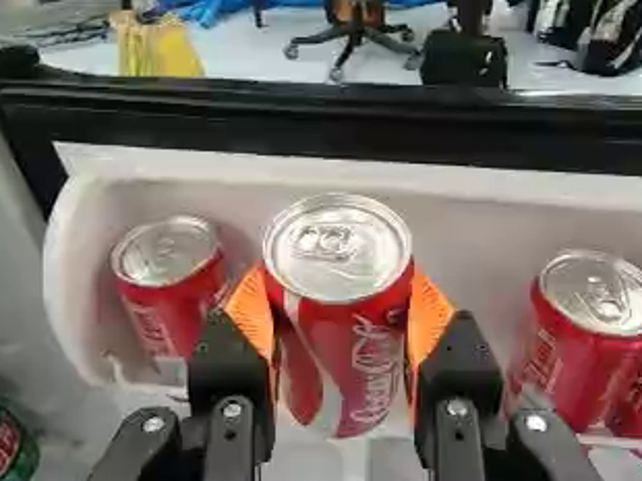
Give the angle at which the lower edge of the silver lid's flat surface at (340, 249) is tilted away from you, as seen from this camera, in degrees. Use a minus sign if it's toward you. -39
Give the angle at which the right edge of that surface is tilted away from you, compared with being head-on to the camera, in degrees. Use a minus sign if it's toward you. -1
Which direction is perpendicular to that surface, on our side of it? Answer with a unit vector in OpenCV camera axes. x=-0.04, y=-0.65, z=-0.76
